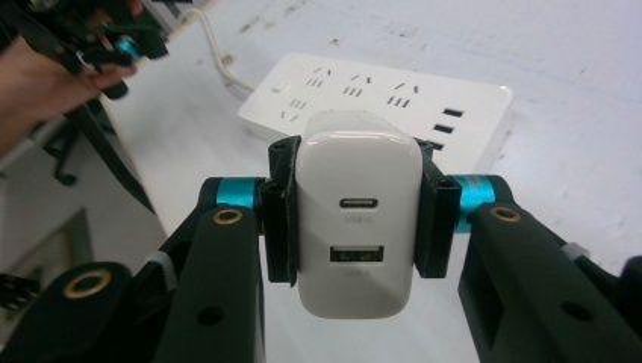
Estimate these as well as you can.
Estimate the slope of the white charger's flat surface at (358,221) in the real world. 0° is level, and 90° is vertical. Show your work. Normal (right, down, forward): [-0.04, 0.28, -0.96]
Up: [-0.38, -0.51, -0.77]
Result: 52°
